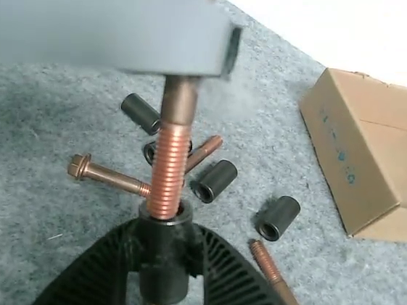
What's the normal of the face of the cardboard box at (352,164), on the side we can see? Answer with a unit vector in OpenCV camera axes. (-0.94, -0.16, -0.31)
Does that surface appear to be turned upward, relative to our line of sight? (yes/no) Yes.
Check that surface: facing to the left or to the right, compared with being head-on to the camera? Left.
